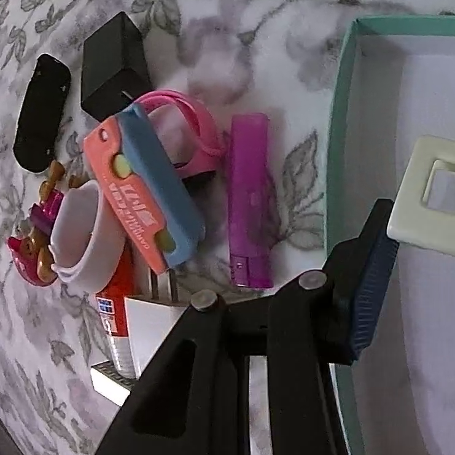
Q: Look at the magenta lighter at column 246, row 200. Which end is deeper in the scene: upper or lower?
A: upper
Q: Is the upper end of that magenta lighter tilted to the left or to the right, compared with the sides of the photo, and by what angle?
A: 0°
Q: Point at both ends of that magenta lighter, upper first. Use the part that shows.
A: column 250, row 112 and column 251, row 288
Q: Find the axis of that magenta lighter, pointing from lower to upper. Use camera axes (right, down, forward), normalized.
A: x=0.02, y=-1.00, z=0.07
